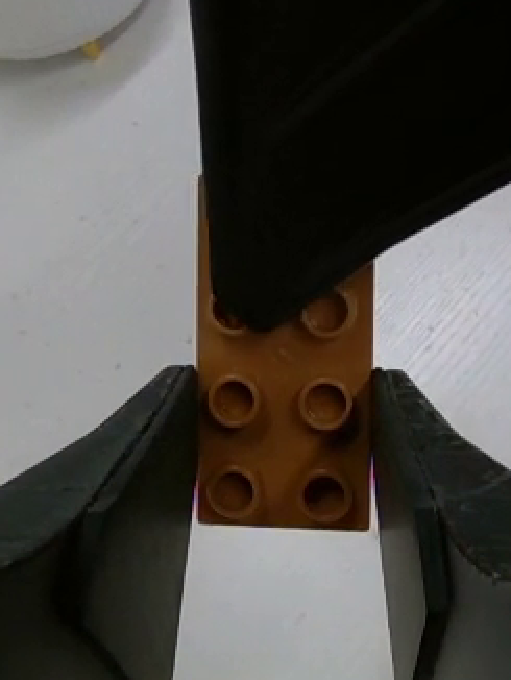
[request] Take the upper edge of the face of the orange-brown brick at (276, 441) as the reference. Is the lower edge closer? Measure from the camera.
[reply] No
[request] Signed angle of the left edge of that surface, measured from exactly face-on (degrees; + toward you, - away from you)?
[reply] -5
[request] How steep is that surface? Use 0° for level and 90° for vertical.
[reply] 31 deg
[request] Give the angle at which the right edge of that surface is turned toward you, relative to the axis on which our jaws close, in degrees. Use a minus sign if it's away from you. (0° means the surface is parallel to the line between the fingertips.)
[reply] 2
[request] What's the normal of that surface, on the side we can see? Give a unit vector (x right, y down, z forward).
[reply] x=-0.12, y=0.15, z=-0.98
